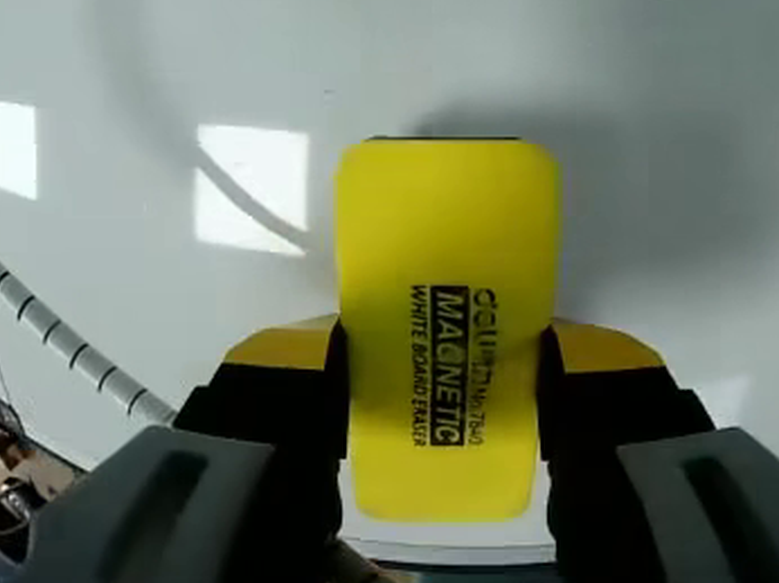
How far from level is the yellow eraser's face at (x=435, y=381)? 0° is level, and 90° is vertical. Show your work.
Normal (right, down, forward): [-0.14, 0.33, -0.93]
Up: [-0.13, 0.37, -0.92]
Result: 3°
